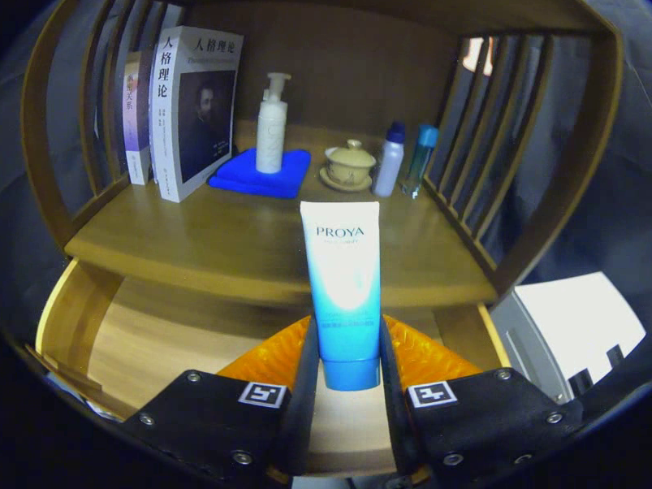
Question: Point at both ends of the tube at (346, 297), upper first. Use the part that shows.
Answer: (342, 201) and (351, 391)

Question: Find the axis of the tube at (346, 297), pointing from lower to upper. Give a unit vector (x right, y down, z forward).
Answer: x=-0.03, y=-1.00, z=0.00

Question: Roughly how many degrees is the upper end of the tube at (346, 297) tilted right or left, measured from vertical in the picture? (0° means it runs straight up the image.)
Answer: left by 2°

